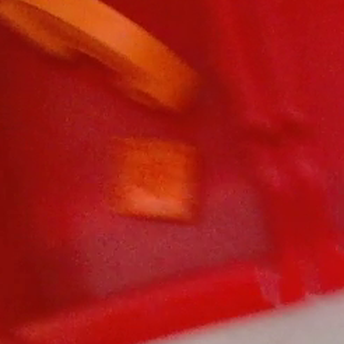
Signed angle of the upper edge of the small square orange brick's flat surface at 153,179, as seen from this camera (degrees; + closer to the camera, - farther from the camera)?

-15

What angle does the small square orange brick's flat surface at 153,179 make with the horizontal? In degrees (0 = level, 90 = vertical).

7 degrees

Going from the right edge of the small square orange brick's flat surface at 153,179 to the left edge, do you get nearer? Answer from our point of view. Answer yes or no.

no

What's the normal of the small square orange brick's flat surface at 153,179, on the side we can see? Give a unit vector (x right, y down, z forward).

x=-0.28, y=-0.26, z=-0.92

